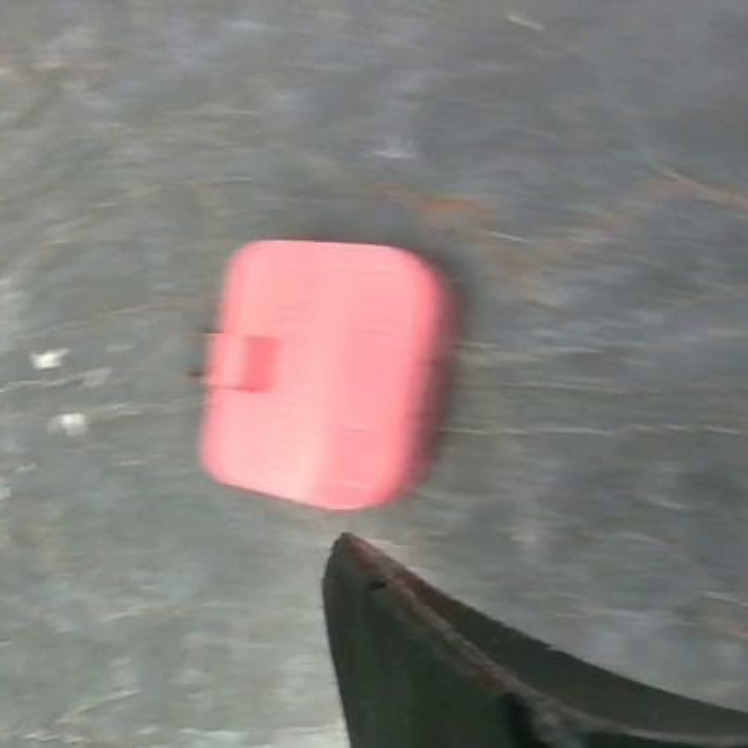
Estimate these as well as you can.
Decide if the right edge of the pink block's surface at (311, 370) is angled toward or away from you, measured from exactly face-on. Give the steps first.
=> Normal (right, down, forward): x=-0.39, y=-0.09, z=-0.92
Result: Toward.
